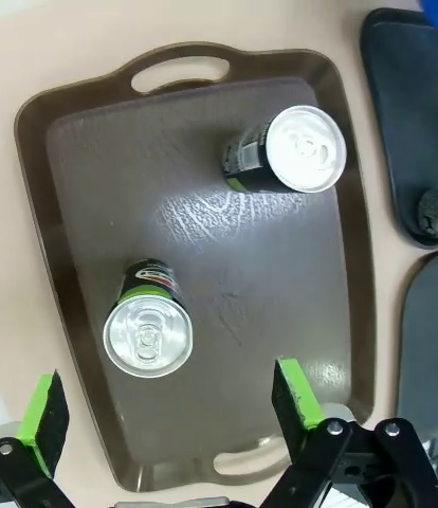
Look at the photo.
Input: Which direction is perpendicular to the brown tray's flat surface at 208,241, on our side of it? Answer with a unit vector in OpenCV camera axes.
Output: [0.23, 0.16, -0.96]
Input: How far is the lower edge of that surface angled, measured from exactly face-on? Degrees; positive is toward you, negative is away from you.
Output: -8
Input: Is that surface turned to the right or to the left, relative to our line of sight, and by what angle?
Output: To the right by 12°.
